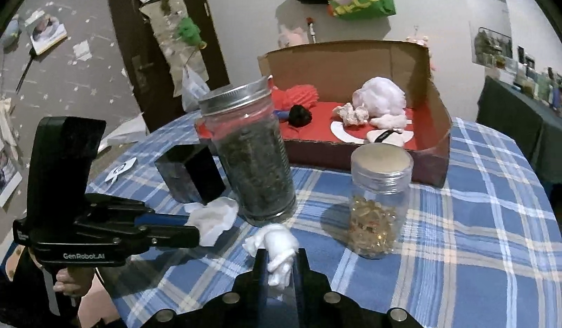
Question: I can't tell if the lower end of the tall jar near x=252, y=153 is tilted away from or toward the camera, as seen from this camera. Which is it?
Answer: Away

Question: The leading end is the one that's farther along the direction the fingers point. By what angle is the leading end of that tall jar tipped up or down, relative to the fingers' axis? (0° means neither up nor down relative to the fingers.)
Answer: Down by 65 deg

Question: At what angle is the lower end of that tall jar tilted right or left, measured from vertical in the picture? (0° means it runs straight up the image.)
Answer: Right by 17 deg

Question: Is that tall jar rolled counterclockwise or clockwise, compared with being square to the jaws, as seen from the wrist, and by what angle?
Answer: Counterclockwise by 13 deg

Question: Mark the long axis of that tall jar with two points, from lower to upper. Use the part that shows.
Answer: x=274, y=223 and x=232, y=83

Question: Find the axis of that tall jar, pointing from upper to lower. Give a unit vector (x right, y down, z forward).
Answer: [0.20, 0.85, 0.49]

